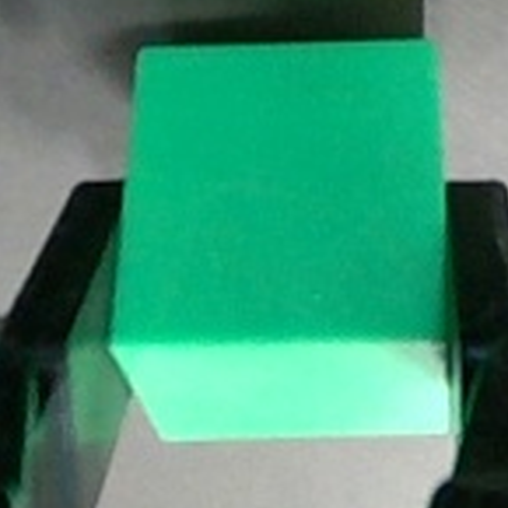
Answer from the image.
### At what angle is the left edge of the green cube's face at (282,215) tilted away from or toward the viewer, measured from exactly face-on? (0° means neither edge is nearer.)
4° away

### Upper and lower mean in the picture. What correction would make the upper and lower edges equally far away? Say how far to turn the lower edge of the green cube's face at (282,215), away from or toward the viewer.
turn it 26° away from the viewer

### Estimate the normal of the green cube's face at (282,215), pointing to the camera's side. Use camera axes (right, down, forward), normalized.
[-0.09, -0.41, -0.91]

